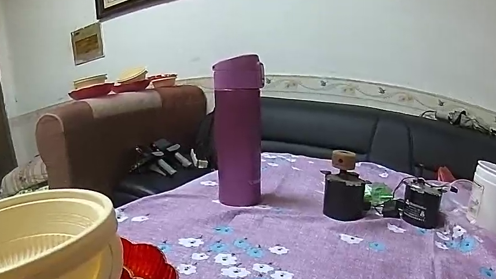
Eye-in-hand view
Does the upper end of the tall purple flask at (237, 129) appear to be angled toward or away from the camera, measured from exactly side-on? Toward.
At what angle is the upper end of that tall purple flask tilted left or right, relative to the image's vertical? 1° left.
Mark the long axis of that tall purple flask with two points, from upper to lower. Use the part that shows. (235, 54) and (237, 206)
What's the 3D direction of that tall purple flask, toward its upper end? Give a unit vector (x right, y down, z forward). [0.01, -0.98, -0.18]
